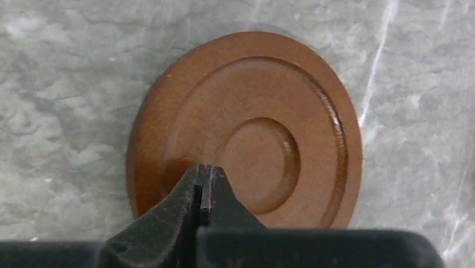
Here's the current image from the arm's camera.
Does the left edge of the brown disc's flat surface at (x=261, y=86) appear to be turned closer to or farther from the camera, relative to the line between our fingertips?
closer to the camera
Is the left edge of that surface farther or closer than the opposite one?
closer
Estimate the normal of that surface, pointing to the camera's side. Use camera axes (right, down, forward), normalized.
(0.48, 0.05, -0.87)
